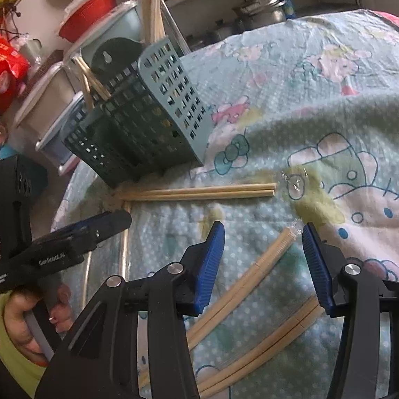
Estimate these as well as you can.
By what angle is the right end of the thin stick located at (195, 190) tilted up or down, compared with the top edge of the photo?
3° up
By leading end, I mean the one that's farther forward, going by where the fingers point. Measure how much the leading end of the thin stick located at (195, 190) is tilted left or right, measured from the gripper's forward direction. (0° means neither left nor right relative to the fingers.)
73° left
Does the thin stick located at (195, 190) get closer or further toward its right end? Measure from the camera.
closer
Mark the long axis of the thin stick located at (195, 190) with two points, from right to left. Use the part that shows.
(276, 185) and (114, 193)
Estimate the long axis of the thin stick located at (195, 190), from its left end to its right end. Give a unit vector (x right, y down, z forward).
[0.81, -0.03, -0.58]
